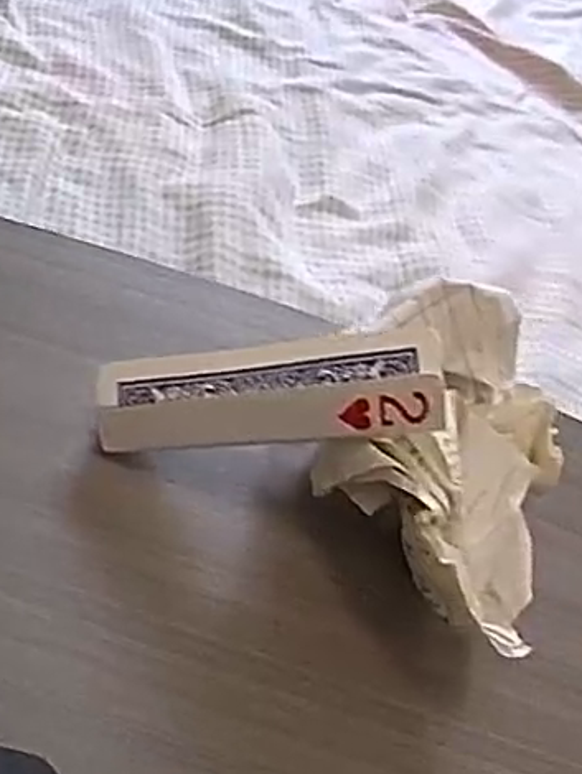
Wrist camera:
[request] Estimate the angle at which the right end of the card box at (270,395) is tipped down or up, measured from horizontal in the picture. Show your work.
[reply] Ends: right (443,373); left (93,415)
Result: up by 7°
